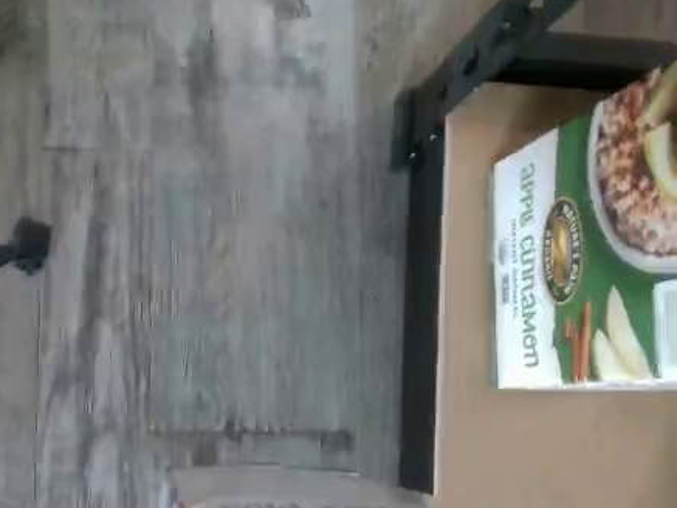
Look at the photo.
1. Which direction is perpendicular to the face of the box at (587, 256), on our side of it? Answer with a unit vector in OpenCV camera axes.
[-0.96, -0.01, -0.27]
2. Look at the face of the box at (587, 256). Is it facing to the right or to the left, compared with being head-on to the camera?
Left
